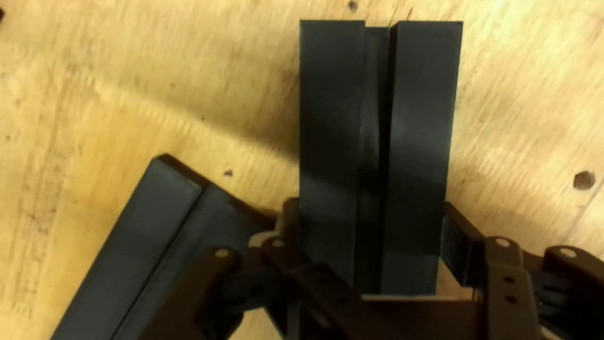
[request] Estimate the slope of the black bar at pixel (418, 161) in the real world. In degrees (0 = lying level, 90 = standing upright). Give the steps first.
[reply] Ends: upper (428, 19); lower (409, 297)
Axis, lower to upper (right, down, forward): (-0.01, -0.97, -0.22)
Up: (-0.04, 0.21, -0.98)
Result: 1 degree
